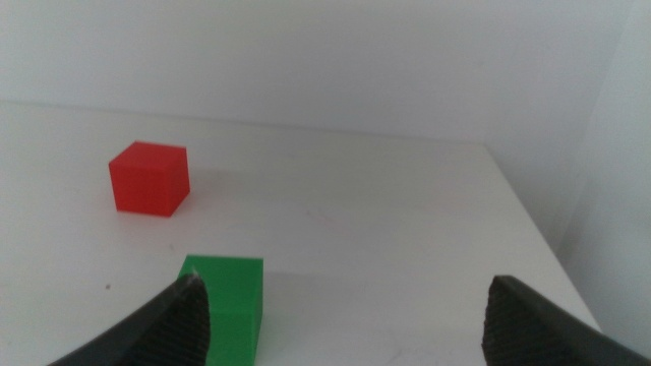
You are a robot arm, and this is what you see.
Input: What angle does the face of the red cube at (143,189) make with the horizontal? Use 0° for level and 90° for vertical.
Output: 84°
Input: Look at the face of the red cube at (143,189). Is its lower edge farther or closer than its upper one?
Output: farther
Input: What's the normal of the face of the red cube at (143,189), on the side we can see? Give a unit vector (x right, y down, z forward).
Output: (-0.07, 0.38, -0.92)
